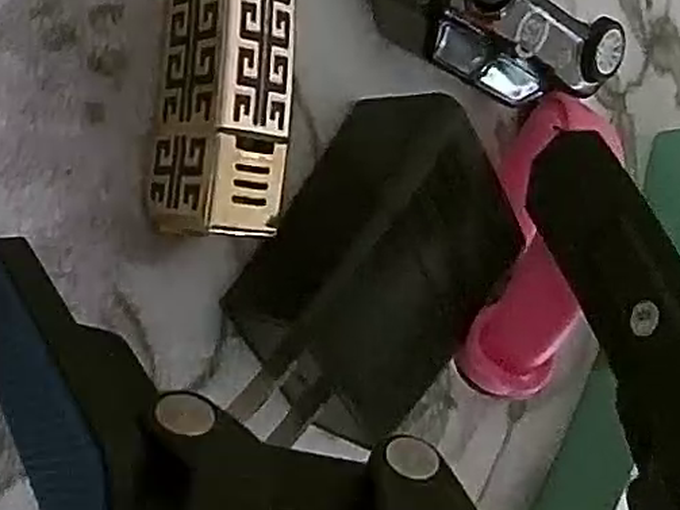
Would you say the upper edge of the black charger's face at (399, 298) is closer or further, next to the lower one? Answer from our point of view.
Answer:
Closer
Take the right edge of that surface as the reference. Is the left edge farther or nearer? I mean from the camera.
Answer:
Nearer
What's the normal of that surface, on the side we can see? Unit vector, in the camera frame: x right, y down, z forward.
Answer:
[0.62, 0.15, -0.77]
